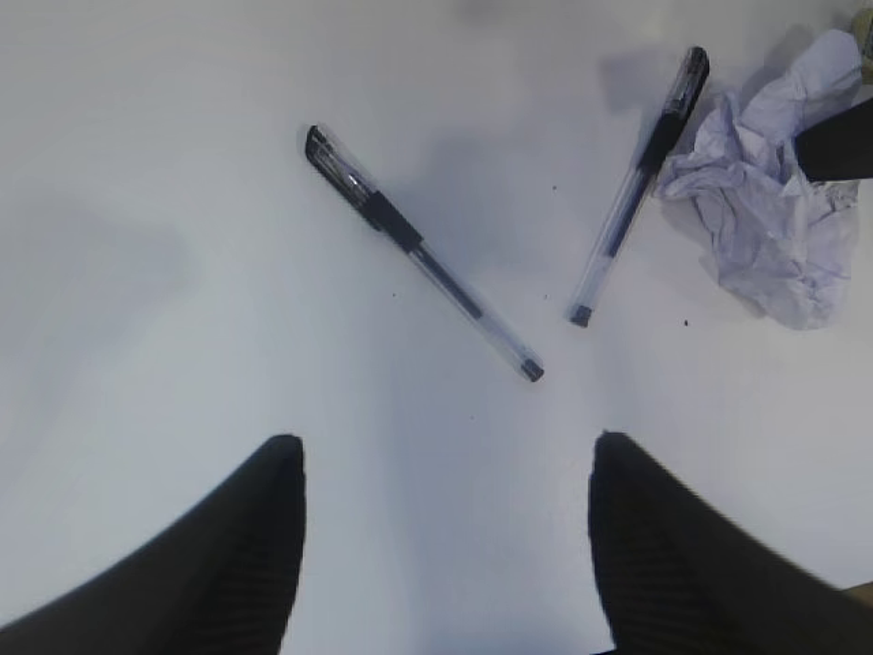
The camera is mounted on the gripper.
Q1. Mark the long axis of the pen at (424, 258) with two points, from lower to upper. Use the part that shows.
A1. (539, 379) and (305, 133)

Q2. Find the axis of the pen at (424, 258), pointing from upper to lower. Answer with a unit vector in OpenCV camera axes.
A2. x=0.69, y=0.70, z=0.18

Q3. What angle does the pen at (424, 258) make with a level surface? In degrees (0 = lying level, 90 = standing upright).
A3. 3 deg.

